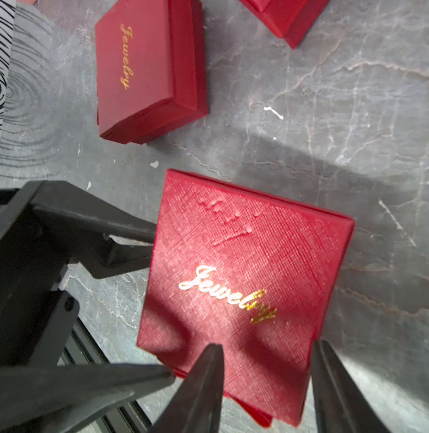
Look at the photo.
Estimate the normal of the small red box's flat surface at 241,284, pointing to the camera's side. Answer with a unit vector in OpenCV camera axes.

x=-0.47, y=0.04, z=-0.88

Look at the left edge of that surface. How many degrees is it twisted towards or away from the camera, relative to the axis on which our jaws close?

16 degrees away

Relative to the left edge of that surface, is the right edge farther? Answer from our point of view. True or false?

false

